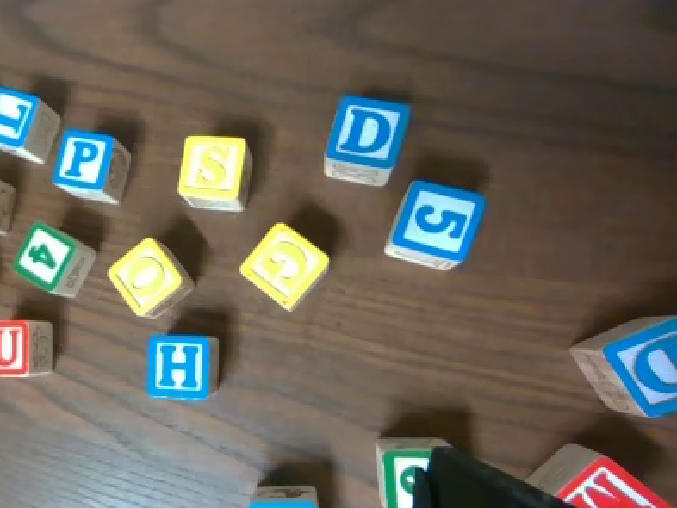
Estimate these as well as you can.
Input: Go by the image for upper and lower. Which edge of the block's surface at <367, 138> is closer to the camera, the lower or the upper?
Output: The lower edge
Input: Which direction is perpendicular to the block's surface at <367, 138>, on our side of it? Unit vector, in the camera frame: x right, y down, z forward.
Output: (0.03, -0.15, -0.99)
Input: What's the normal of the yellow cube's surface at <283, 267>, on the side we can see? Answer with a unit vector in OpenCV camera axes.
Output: (0.02, -0.15, -0.99)
